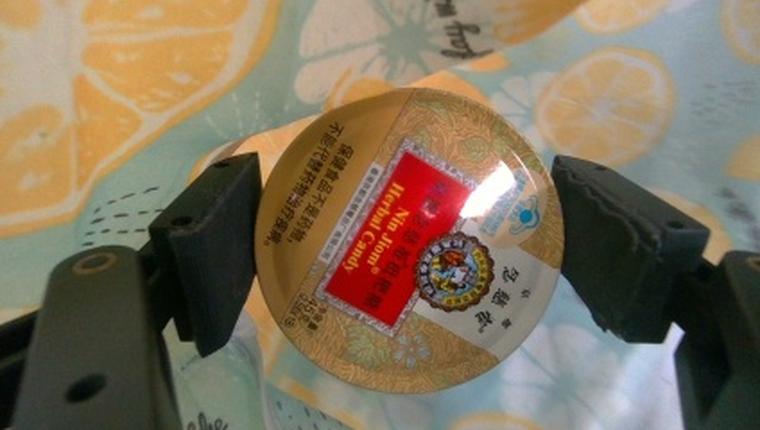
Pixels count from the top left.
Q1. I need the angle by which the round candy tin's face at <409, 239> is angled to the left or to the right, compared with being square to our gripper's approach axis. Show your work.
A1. Normal (right, down, forward): [-0.04, 0.03, -1.00]
Fingers: [0.00, -0.30, 0.95]
Result: Left by 2 degrees

